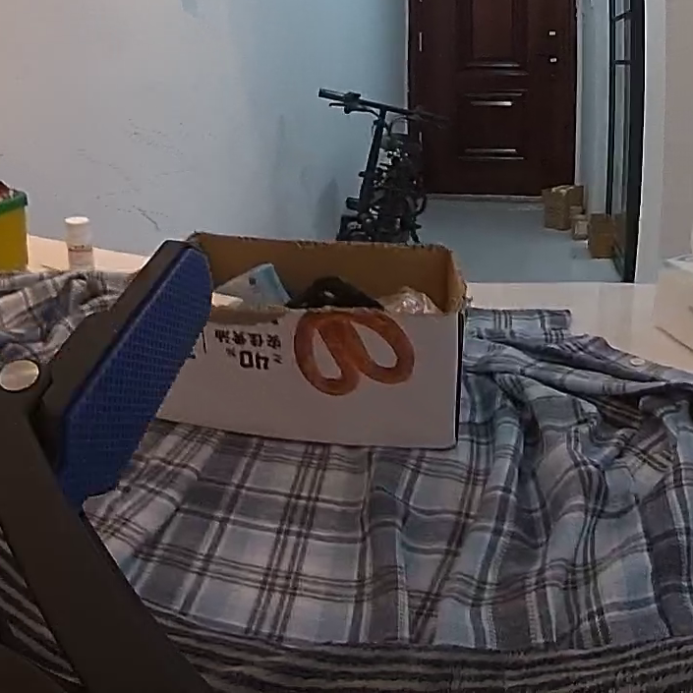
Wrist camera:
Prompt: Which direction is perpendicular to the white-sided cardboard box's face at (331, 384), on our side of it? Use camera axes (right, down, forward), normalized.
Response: [-0.18, 0.42, -0.89]

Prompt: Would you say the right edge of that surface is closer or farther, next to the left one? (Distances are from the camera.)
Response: closer

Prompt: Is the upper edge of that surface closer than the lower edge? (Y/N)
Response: Y

